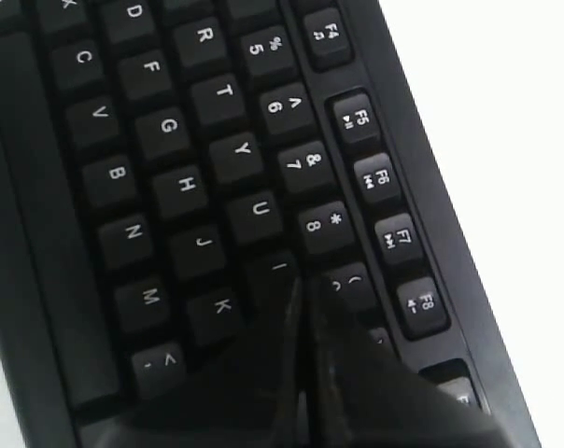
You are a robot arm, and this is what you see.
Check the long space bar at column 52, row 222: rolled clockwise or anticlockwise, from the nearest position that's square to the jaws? anticlockwise
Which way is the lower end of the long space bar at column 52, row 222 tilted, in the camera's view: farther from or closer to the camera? closer to the camera
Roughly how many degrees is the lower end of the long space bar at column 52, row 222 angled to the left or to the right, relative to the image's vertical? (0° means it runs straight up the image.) to the right by 13 degrees
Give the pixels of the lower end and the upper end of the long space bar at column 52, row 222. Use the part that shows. column 92, row 402 and column 9, row 33
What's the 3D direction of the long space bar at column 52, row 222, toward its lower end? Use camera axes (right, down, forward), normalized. x=0.28, y=0.96, z=-0.09
